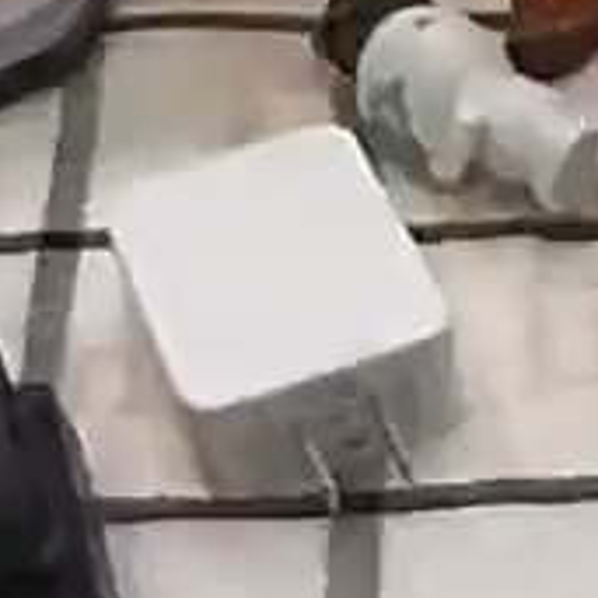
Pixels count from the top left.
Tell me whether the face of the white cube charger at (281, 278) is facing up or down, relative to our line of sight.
up
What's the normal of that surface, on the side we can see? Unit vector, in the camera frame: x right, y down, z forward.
x=-0.15, y=-0.69, z=-0.71
